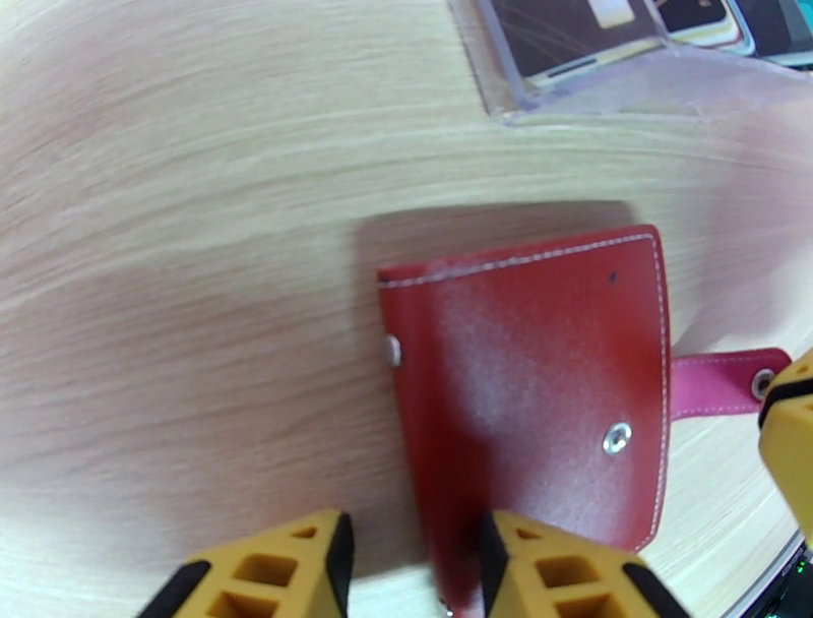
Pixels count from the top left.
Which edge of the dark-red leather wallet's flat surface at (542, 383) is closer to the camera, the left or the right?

Left.

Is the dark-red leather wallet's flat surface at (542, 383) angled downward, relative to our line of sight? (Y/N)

Y

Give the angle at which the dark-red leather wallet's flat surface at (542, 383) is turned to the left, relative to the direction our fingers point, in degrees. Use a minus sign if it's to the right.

-16

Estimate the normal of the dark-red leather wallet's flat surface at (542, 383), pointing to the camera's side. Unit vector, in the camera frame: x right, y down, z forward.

(0.26, 0.09, -0.96)

